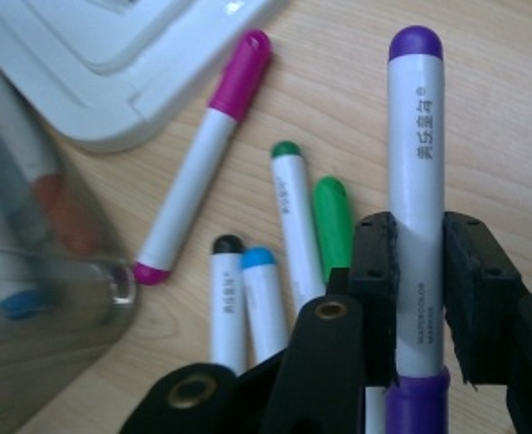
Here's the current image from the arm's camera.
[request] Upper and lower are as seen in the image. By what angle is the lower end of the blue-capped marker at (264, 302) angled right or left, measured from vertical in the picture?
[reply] right by 9 deg
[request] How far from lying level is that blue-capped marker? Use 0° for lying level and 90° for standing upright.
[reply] 0 deg
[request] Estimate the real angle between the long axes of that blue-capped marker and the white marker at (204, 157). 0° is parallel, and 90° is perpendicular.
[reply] 36 deg
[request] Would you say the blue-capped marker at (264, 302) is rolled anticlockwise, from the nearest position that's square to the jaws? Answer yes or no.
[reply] yes
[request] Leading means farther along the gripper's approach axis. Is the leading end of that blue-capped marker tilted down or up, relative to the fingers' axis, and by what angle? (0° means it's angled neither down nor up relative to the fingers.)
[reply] up by 59 deg
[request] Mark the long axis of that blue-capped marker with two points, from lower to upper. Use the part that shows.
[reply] (273, 359) and (256, 248)
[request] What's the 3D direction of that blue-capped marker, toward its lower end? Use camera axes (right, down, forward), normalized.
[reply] [0.14, 0.95, -0.27]
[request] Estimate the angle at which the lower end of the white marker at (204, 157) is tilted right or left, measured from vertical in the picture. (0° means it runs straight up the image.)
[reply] left by 26 deg
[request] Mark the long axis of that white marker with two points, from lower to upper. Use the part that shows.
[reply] (144, 284) and (264, 34)
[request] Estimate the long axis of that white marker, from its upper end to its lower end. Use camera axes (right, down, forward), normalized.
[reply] [-0.40, 0.91, 0.03]
